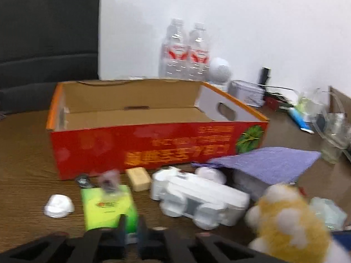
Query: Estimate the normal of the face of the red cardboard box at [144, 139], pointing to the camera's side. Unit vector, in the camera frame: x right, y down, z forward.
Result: (0.40, 0.51, -0.76)
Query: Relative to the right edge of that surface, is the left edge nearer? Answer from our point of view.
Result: yes
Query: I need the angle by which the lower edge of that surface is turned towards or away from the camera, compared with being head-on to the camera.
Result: 34 deg away
